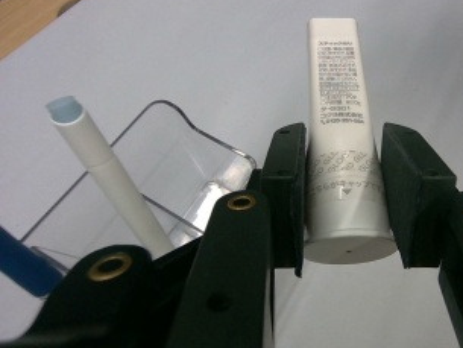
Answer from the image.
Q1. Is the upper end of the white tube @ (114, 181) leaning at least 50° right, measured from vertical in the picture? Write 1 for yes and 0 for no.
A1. 0

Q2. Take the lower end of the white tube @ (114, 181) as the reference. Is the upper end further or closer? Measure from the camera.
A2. closer

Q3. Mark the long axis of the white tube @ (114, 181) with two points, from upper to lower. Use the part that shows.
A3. (55, 100) and (166, 253)

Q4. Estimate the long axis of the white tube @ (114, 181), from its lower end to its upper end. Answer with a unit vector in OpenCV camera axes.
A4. (-0.32, -0.77, -0.56)

